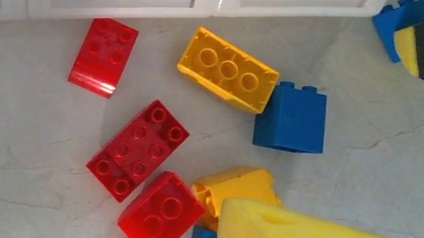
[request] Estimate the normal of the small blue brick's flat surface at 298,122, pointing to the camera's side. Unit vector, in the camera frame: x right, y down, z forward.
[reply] (0.38, -0.07, -0.92)
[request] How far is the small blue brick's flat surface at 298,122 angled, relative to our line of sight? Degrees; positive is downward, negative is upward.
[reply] -5
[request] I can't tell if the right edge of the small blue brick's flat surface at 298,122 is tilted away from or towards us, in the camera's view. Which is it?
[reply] away from us
